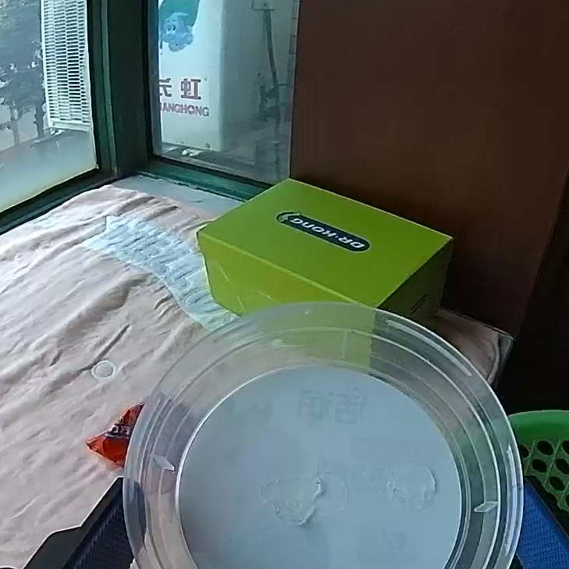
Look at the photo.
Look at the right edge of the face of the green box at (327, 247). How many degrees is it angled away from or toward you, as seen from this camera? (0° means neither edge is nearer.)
2 degrees toward me
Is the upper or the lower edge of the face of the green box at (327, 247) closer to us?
the lower edge
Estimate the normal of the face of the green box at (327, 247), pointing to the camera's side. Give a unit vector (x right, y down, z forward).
x=-0.08, y=-0.79, z=-0.61
